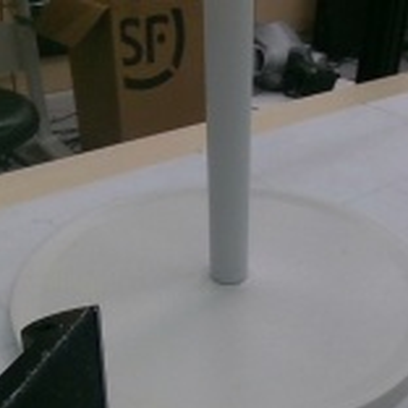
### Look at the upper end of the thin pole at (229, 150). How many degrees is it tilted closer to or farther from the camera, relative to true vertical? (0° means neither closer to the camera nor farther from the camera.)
1° farther from the camera

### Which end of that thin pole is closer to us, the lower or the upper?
the upper end

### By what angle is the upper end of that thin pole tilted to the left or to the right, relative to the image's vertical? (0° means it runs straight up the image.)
0°

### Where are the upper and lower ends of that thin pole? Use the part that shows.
(229, 0) and (229, 283)

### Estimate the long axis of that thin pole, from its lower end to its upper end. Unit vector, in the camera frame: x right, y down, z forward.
x=-0.02, y=-0.90, z=-0.43

